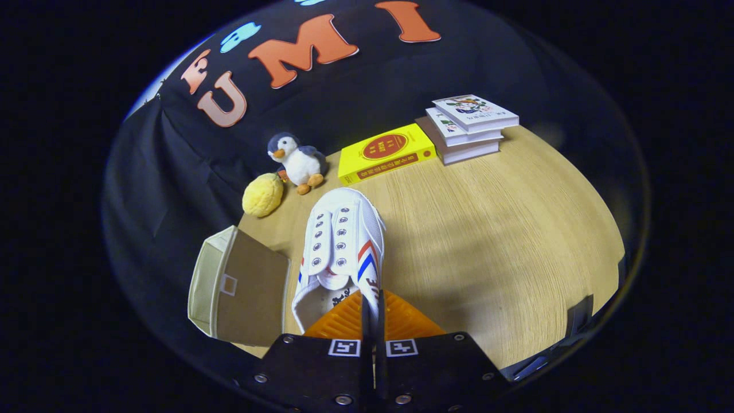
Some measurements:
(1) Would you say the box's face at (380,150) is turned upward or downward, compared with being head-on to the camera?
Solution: up
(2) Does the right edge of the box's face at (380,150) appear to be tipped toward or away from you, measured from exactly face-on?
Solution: toward
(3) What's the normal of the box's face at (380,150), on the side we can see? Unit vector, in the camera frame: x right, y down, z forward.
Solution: (-0.41, -0.59, -0.70)
